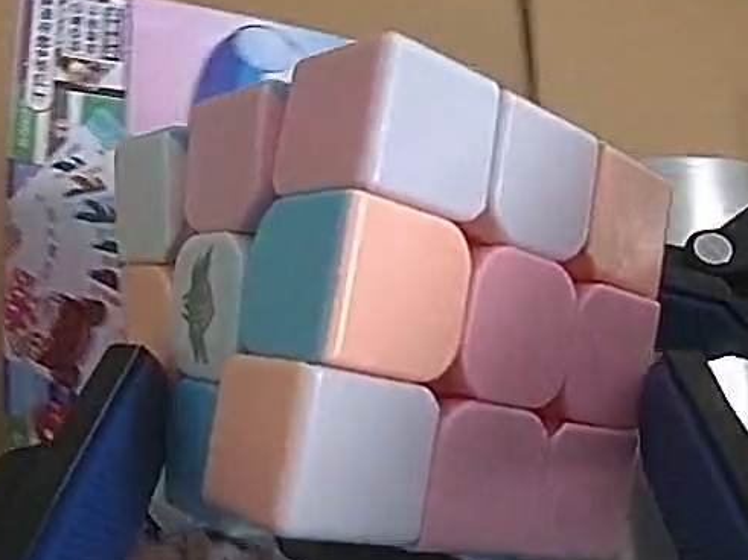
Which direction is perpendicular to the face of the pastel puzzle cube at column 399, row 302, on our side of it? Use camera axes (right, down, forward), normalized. (0.56, 0.05, -0.83)
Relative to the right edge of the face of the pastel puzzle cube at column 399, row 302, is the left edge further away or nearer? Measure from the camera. Nearer.
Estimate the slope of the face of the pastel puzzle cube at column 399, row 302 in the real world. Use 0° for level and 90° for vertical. 11°.
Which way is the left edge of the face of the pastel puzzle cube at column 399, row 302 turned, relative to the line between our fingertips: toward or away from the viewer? Toward.
